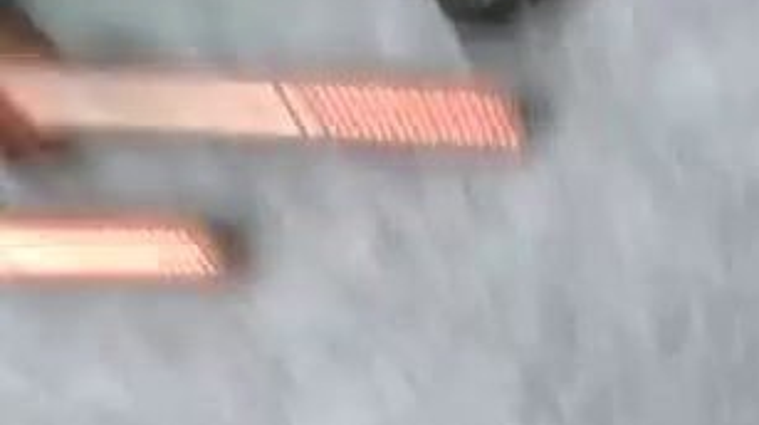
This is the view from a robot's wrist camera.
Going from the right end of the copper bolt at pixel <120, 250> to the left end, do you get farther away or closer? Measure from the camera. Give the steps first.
Ends: left <0, 243>; right <231, 256>
Axis, right to left (right, down, forward): x=-0.95, y=-0.03, z=0.32
Result: Farther away
